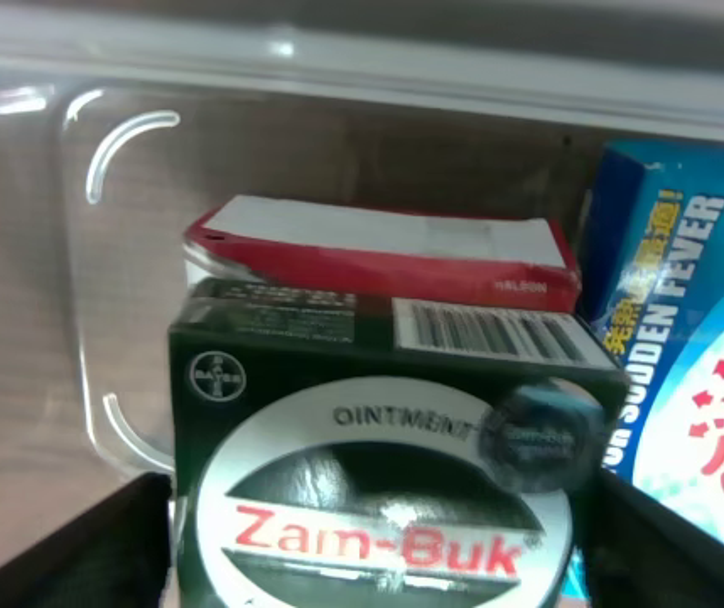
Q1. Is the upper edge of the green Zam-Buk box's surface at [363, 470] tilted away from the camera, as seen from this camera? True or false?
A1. false

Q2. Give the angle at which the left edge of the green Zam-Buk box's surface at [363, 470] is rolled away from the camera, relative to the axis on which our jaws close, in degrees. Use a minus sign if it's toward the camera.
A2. 1

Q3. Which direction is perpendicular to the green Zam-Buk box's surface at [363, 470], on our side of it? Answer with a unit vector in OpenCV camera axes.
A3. (-0.03, 0.29, -0.96)

